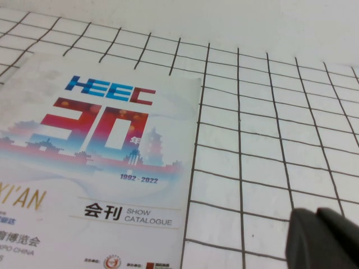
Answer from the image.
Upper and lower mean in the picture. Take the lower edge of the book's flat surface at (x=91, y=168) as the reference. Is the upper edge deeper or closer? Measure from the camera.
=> Deeper.
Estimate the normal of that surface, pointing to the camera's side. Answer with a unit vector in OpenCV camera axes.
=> [0.15, -0.76, -0.63]
